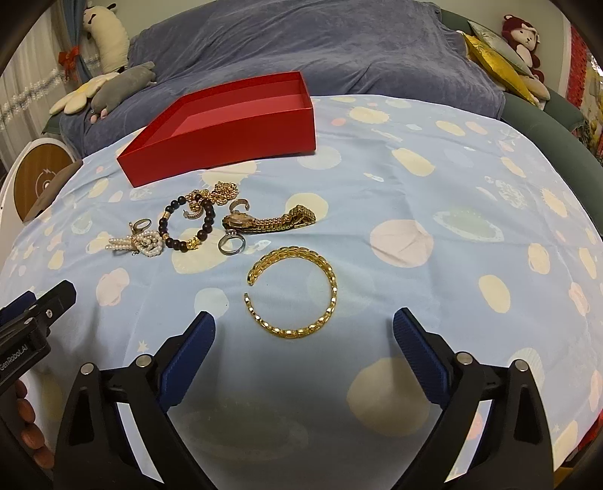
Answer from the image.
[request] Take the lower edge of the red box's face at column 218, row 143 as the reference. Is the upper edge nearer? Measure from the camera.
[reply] Yes
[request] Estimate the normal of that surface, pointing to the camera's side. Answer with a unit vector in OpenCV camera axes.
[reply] x=0.06, y=0.79, z=-0.60
